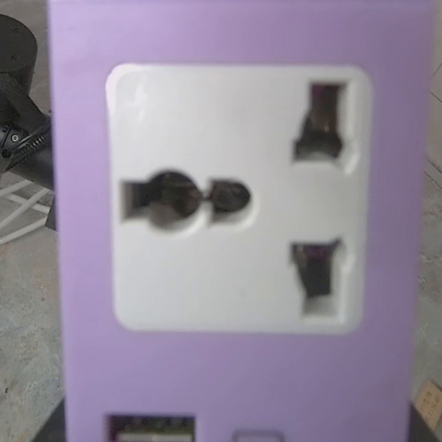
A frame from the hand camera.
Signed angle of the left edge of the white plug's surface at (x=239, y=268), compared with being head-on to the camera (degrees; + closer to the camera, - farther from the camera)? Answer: -1
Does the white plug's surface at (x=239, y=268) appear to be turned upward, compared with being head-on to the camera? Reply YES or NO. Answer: NO
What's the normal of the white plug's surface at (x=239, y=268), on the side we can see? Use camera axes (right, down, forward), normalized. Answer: (-0.05, 0.35, -0.94)
